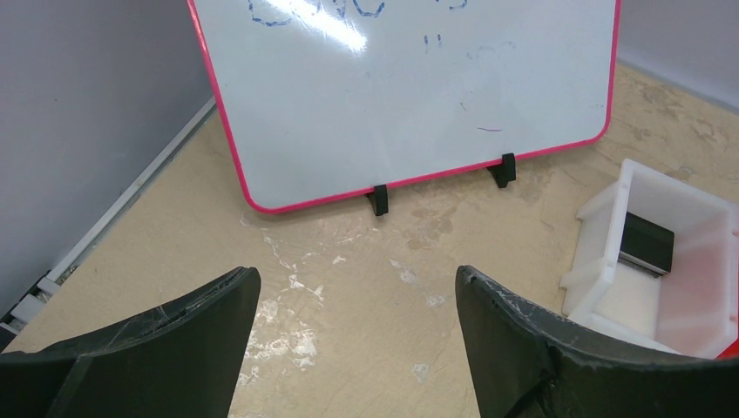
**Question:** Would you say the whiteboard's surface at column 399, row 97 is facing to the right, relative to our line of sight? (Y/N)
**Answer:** Y

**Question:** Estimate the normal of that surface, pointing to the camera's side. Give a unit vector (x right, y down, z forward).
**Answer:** (0.21, 0.33, -0.92)

